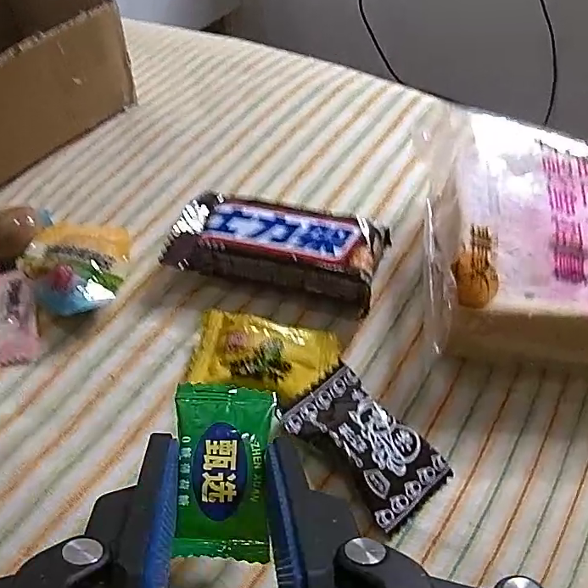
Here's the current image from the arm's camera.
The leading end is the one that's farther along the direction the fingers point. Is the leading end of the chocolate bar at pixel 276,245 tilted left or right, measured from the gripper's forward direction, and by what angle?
Left by 66°

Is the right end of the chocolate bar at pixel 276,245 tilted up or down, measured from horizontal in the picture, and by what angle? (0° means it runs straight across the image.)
Down by 13°

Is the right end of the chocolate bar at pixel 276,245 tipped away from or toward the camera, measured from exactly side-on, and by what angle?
Toward the camera by 17°

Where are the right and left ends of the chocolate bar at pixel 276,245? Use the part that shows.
384,272 and 166,221

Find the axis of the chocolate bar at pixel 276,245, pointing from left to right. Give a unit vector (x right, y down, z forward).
x=0.94, y=0.25, z=-0.22

